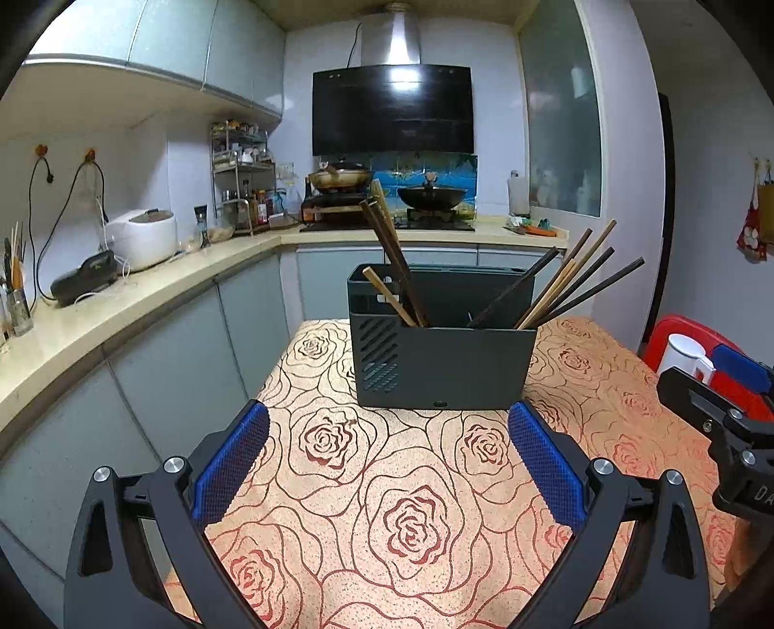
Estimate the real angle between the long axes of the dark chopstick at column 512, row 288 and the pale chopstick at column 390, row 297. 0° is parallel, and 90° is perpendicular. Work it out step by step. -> Ends: left column 466, row 327; right column 557, row 248
Axis, right to left (right, down, forward): (-0.50, 0.57, 0.65)
Other ends: upper column 364, row 267; lower column 414, row 327
Other axis, lower to upper: (-0.57, -0.66, -0.49)
Result: 66 deg
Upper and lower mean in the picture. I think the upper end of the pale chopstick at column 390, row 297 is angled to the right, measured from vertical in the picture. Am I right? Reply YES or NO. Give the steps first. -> Ends: upper column 364, row 267; lower column 414, row 327
Result: NO
